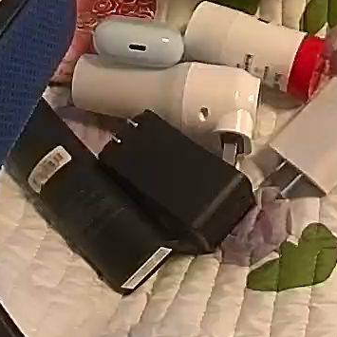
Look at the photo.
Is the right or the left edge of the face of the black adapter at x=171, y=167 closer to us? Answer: Right.
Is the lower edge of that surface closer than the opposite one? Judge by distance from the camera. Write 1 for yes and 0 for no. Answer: 1
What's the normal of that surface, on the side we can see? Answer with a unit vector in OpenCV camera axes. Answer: (-0.18, -0.43, -0.88)
